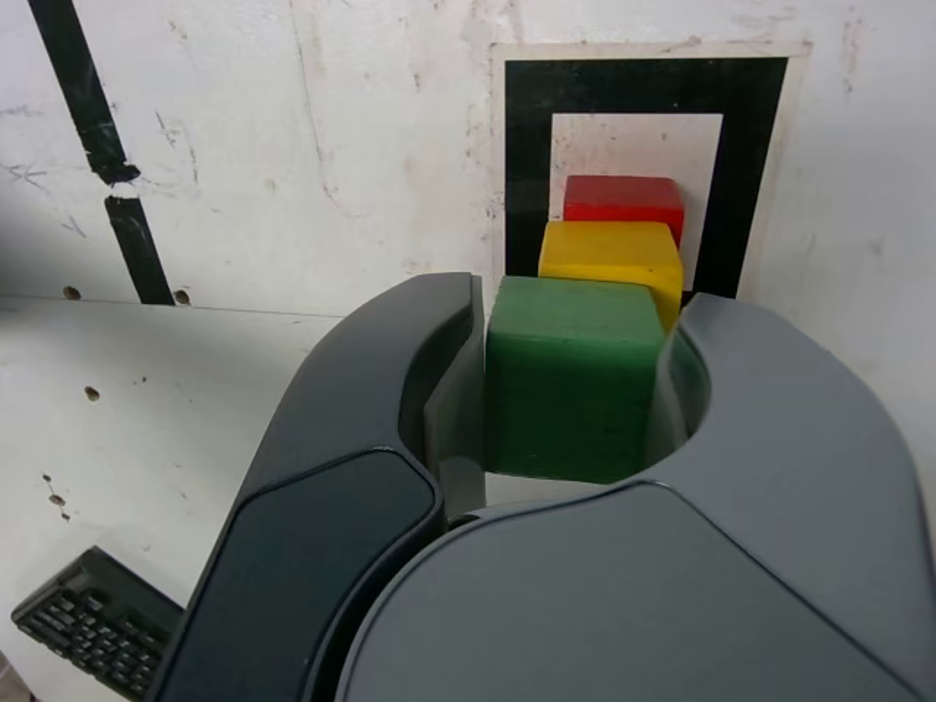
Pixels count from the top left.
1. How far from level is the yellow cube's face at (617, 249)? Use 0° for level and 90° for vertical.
89 degrees
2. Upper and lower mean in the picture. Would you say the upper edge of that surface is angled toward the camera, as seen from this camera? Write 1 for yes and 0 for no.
0
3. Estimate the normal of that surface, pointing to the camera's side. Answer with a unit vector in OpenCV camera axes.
(-0.02, -0.87, -0.49)
